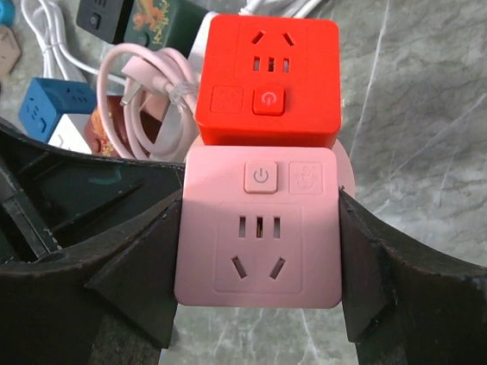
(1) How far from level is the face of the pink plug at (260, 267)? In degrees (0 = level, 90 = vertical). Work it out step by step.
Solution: Normal (right, down, forward): (-0.08, -0.19, -0.98)
Up: (-0.55, 0.13, -0.83)
Result: 34 degrees
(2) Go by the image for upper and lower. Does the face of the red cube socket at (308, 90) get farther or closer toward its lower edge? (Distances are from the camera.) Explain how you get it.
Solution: Normal (right, down, forward): (-0.09, -0.24, -0.97)
Result: Closer
